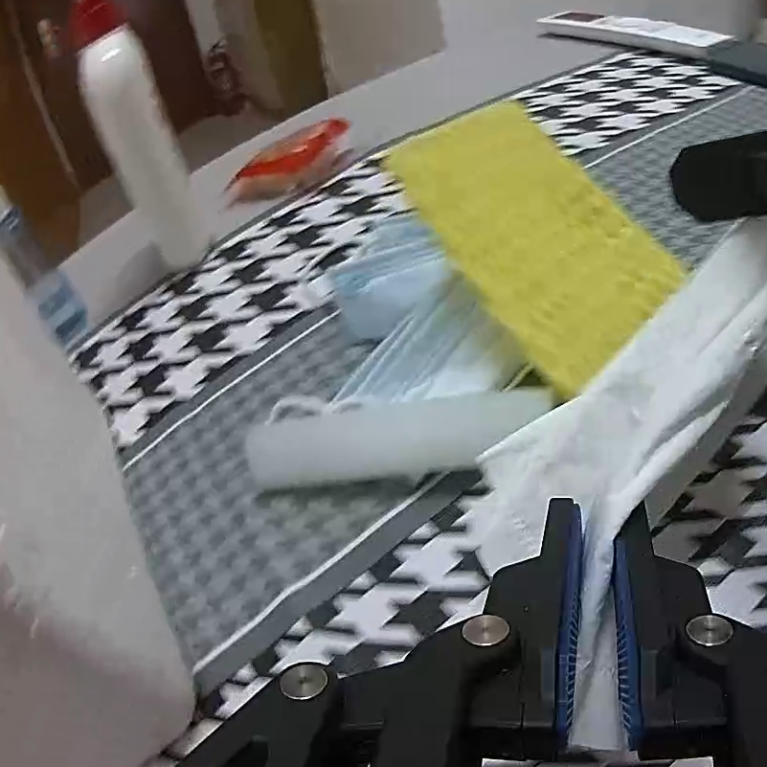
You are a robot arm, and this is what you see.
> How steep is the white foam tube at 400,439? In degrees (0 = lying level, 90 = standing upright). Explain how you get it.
Ends: right 554,412; left 247,463
Axis, left to right (right, down, forward): [0.91, -0.17, -0.36]
Up: [-0.33, -0.65, -0.69]
Result: 4 degrees
